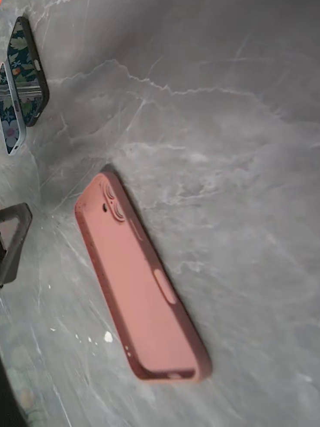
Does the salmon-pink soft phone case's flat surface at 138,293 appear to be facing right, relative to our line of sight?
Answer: No
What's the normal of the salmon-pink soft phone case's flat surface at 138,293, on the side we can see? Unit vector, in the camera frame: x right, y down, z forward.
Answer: [-0.72, 0.10, -0.68]
